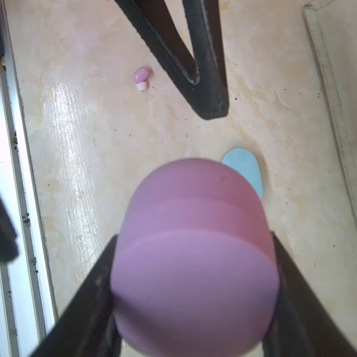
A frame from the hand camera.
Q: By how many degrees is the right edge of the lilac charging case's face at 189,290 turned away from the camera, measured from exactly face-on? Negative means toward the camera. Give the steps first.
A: Normal (right, down, forward): (-0.07, 0.53, -0.84)
Result: -3
